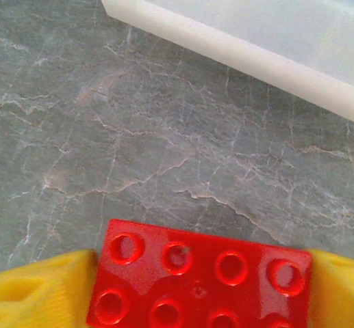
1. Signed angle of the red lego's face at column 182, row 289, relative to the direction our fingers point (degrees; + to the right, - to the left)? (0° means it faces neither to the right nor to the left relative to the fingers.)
-3
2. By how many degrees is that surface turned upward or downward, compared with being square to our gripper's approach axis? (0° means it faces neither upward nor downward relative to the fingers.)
40 deg up
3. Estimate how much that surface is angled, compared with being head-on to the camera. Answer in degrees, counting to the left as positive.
5
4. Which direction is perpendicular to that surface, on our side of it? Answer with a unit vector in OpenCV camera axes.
(-0.11, -0.23, -0.97)
